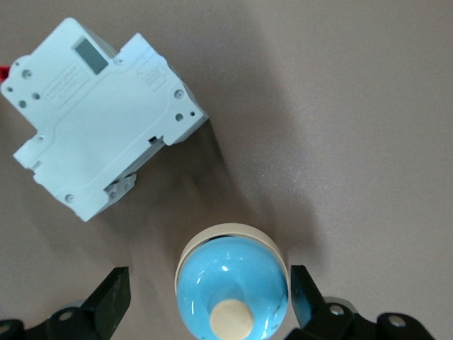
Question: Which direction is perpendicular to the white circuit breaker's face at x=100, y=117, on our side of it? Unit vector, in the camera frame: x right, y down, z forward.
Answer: [-0.01, 0.15, -0.99]

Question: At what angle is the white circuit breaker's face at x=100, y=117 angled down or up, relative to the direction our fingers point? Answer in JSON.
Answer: {"direction": "down", "degrees": 2}

